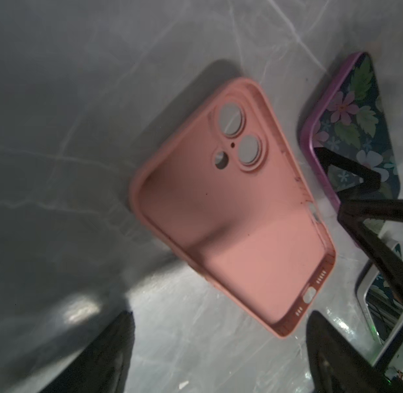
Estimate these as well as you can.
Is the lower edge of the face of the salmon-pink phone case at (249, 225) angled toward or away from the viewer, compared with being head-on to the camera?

Away from the viewer

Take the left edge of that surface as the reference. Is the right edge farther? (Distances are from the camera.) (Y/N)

Y

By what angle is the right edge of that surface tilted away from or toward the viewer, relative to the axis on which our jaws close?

Away from the viewer by 30°

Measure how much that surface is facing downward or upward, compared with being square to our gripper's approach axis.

Upward by 10°

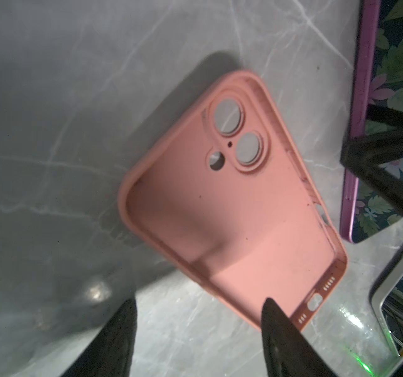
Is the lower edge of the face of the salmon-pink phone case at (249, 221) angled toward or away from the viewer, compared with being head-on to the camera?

Away from the viewer

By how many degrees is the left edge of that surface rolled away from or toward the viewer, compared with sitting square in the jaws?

Toward the viewer by 22°

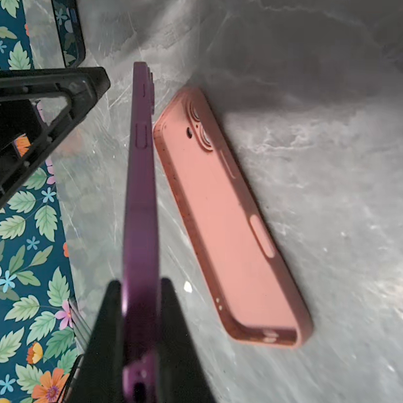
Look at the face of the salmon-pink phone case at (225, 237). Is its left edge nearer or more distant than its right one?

More distant

